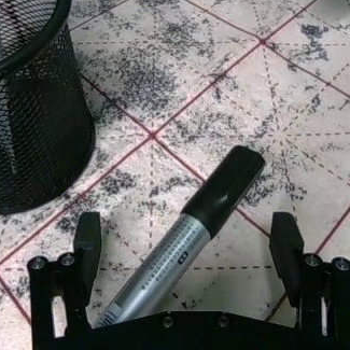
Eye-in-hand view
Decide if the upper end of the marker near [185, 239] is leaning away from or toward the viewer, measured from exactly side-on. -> away
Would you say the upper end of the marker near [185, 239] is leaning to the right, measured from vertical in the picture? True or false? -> true
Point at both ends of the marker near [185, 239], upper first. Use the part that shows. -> [254, 150] and [107, 340]
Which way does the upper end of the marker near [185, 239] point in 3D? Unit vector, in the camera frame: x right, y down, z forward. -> x=0.62, y=-0.71, z=0.33
